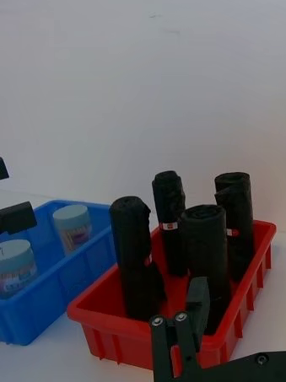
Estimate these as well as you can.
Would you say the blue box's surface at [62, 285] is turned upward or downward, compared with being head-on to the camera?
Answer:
down
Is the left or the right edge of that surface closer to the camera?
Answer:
left
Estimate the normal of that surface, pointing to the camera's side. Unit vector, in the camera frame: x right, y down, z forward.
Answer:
x=0.83, y=0.16, z=-0.53
